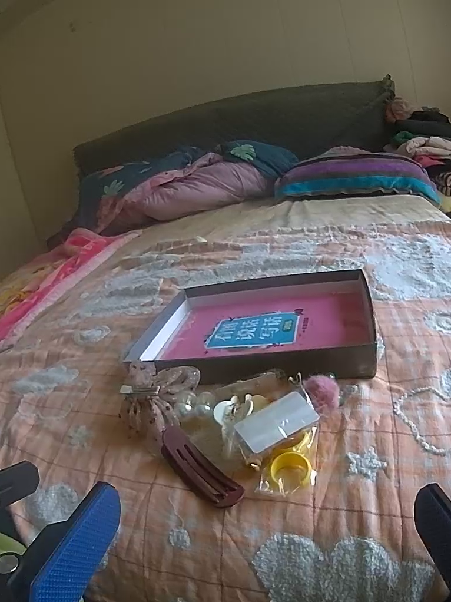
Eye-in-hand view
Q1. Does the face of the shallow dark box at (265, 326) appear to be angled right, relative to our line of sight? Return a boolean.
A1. False

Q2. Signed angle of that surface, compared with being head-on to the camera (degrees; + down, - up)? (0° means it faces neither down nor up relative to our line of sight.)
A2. -61

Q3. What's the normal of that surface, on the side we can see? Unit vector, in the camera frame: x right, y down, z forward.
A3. (-0.24, -0.89, -0.39)

